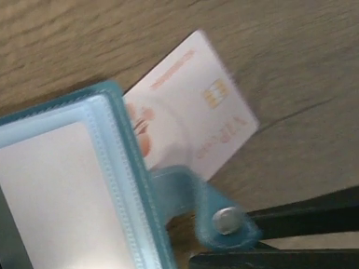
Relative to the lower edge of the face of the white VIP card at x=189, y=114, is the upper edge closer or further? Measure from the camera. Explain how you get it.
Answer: Normal (right, down, forward): x=0.58, y=-0.14, z=-0.81
Result: Further.
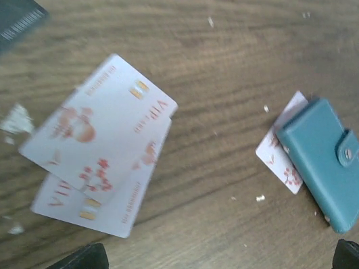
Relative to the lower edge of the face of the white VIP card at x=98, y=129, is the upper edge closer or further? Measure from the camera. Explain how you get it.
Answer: Normal (right, down, forward): x=0.33, y=-0.26, z=-0.91
Result: Further.
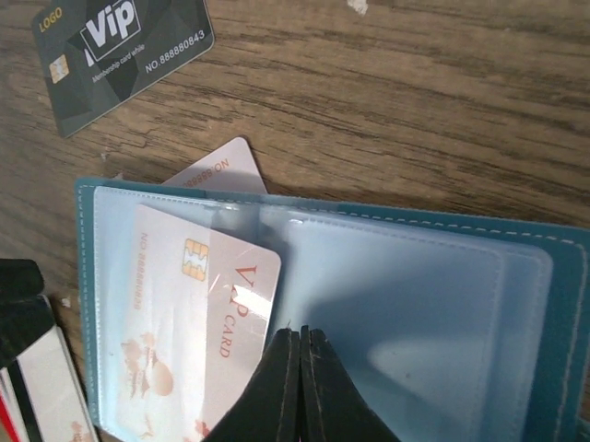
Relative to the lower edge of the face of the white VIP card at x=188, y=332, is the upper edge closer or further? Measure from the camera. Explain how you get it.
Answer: Normal (right, down, forward): x=-0.43, y=0.11, z=-0.90
Result: Closer.
